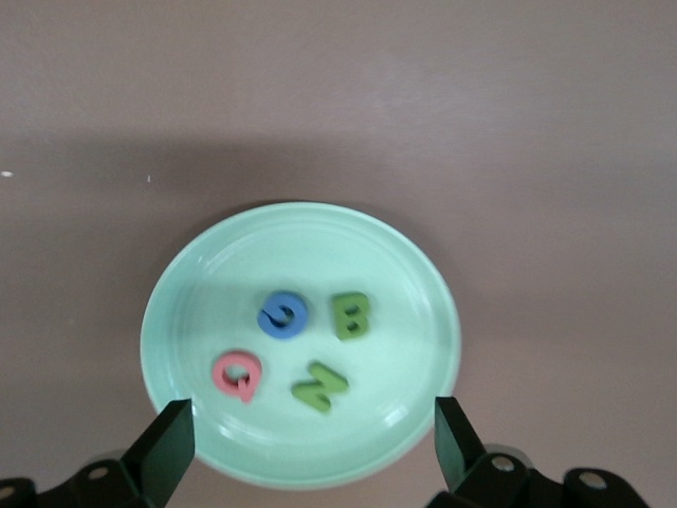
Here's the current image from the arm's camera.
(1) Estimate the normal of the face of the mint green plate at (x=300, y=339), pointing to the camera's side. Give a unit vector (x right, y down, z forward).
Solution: x=0.05, y=0.26, z=-0.97
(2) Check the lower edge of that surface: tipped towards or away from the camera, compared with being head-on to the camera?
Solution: Away.
